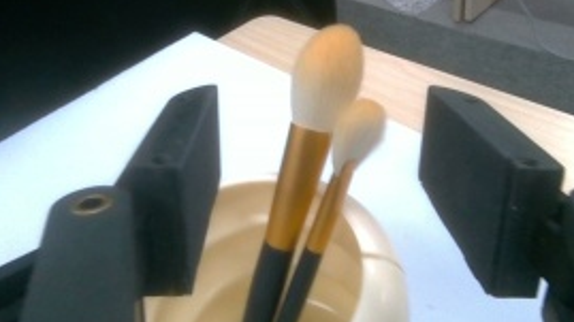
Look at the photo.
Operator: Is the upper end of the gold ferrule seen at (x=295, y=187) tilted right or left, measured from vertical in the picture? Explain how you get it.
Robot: Ends: upper (x=310, y=128); lower (x=279, y=249)
Result: right
